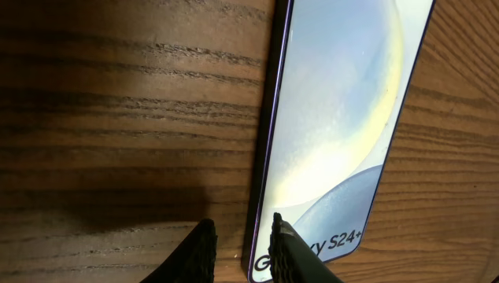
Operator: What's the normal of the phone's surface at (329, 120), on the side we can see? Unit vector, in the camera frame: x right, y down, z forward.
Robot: [0.42, 0.33, -0.85]
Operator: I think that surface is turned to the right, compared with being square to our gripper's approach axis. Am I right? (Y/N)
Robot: Y
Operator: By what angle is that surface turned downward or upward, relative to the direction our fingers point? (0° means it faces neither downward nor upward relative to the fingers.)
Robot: up by 5°
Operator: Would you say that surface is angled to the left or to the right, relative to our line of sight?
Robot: right
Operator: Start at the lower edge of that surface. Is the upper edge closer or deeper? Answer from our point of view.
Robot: closer
